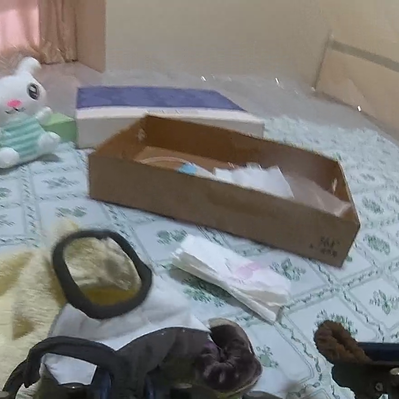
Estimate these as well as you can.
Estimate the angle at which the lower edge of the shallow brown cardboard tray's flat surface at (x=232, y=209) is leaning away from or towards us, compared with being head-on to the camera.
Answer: 28° away
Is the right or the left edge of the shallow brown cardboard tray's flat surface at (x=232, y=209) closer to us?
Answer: Right
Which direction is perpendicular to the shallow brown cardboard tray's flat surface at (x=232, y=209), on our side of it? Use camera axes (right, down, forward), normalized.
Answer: [-0.22, 0.45, -0.87]
